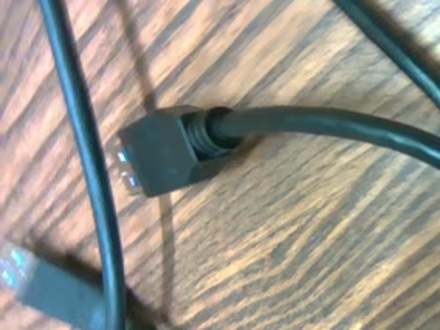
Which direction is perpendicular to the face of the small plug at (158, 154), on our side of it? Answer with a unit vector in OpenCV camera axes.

(-0.73, 0.24, -0.64)

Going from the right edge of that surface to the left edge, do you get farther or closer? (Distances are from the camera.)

farther

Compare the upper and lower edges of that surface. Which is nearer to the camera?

upper

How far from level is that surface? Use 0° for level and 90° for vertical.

4 deg

